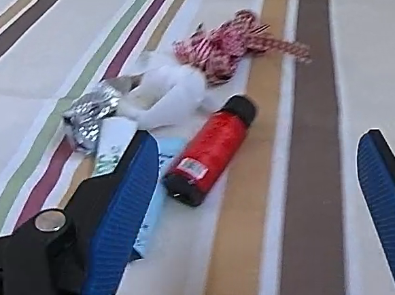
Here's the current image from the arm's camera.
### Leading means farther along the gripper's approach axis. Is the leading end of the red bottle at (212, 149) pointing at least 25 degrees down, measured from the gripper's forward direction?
No.

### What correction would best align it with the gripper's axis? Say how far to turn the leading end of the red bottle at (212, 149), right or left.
Turn it 24 degrees left.

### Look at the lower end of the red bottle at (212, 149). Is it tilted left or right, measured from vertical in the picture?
Left.

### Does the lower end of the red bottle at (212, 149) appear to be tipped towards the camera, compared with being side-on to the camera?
Yes.

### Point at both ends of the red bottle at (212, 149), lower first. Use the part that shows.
(176, 200) and (248, 97)

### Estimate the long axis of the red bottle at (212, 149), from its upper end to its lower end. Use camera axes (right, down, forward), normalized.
[-0.49, 0.67, -0.56]

